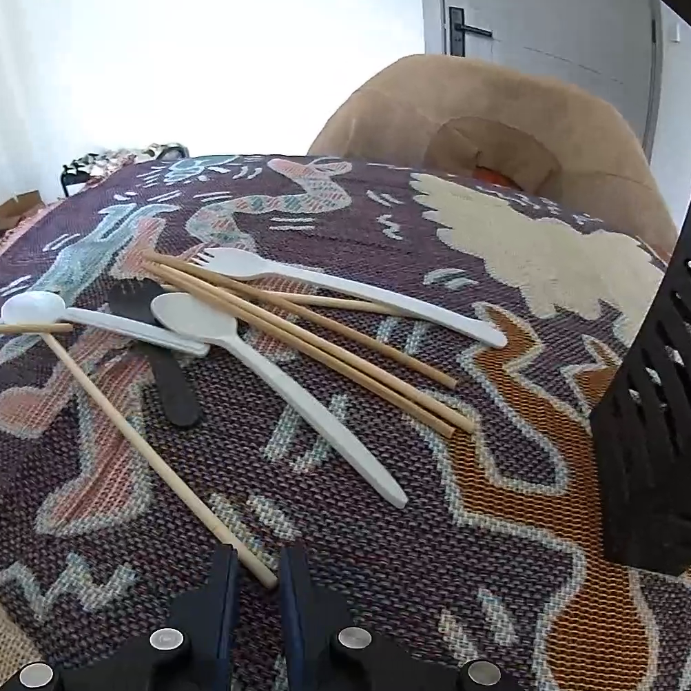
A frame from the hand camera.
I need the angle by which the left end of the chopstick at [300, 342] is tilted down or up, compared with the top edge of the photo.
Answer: up by 29 degrees
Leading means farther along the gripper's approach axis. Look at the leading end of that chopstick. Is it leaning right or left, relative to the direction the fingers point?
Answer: left
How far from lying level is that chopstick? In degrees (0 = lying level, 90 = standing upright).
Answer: 3 degrees
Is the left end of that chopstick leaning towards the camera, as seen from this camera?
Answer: nope
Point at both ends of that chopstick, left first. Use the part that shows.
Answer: [143, 261] and [452, 435]
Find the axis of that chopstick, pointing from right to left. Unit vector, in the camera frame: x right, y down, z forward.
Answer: x=-0.80, y=-0.44, z=0.40
